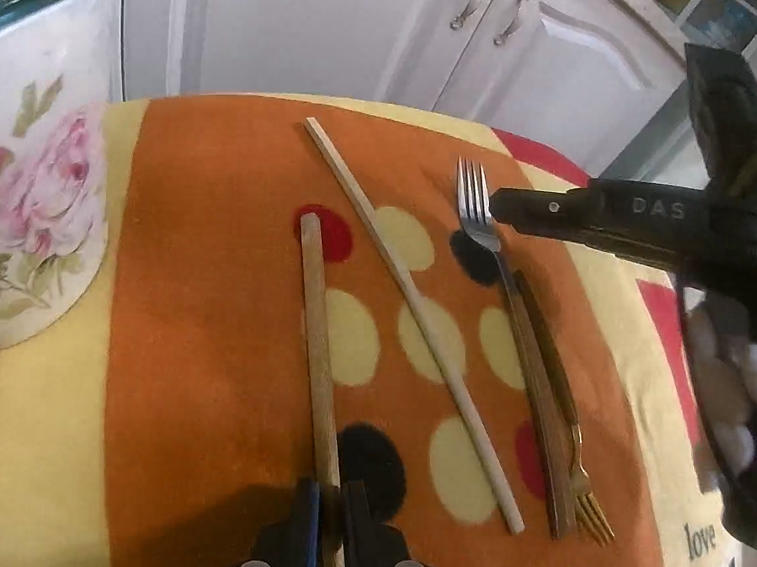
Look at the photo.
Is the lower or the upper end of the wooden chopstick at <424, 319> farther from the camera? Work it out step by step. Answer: Ends: upper <306, 119>; lower <517, 533>
Axis, lower to upper (right, down, forward): x=-0.41, y=-0.81, z=0.42
Result: The upper end
